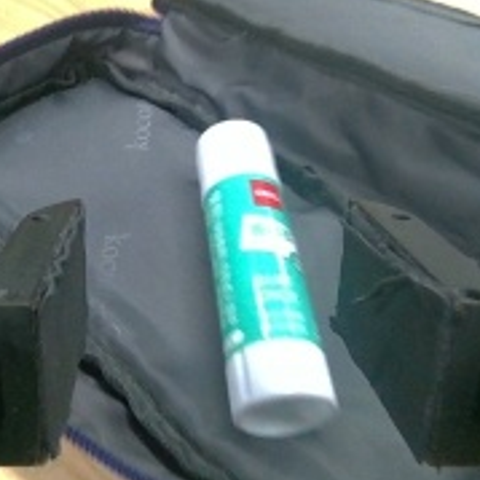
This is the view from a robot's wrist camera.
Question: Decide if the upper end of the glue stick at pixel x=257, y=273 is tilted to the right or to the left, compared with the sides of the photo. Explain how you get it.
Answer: Ends: upper x=226, y=121; lower x=290, y=435
Result: Left.

